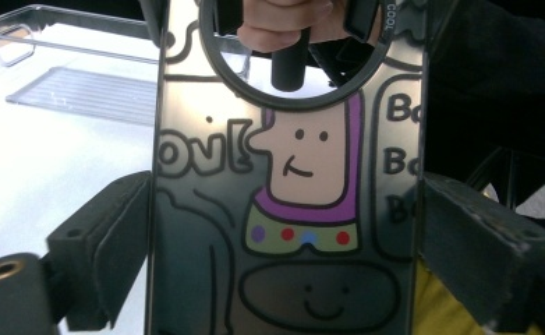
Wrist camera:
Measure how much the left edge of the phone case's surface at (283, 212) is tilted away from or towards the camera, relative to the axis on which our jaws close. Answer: 0 degrees.
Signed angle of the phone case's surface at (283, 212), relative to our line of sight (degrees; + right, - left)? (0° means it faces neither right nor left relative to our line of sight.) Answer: 6
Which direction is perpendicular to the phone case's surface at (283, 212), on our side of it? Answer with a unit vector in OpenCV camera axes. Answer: [0.08, -0.01, -1.00]
